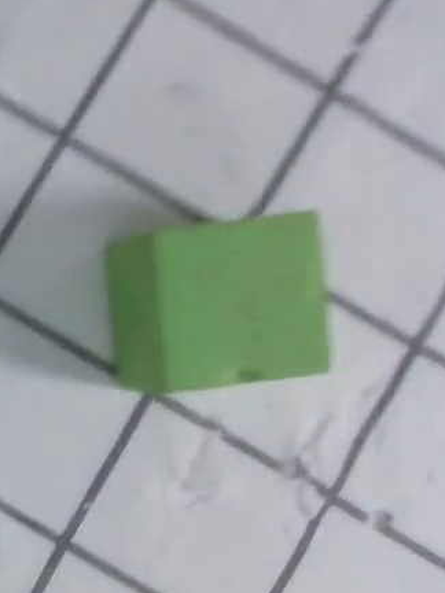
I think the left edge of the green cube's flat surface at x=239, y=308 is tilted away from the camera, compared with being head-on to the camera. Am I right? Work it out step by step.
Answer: Normal (right, down, forward): (0.33, -0.04, -0.94)
Result: No
